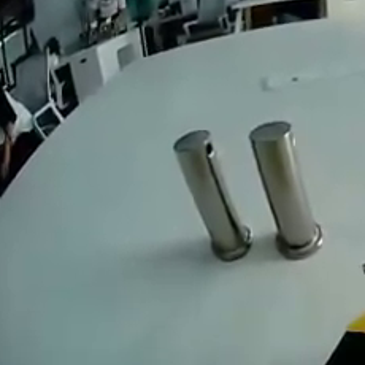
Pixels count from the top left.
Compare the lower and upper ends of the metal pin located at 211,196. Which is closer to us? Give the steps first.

Ends: lower 239,257; upper 188,132
Axis, upper to lower (right, down, forward): (0.37, 0.82, 0.44)
Result: upper

